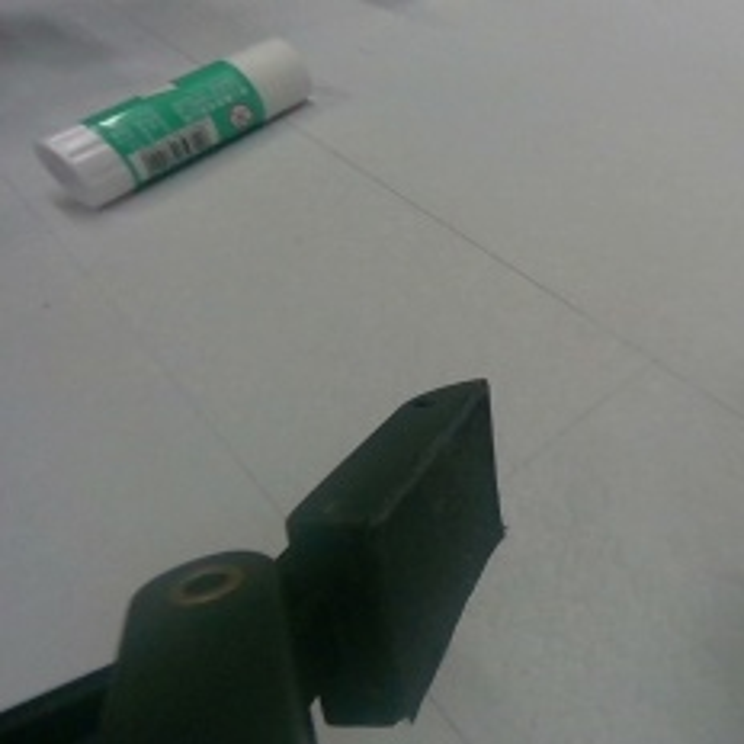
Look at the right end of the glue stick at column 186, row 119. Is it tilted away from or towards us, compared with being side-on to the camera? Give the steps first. Ends: right column 303, row 59; left column 54, row 185
Axis, left to right (right, down, forward): [0.66, -0.66, 0.36]
Result: away
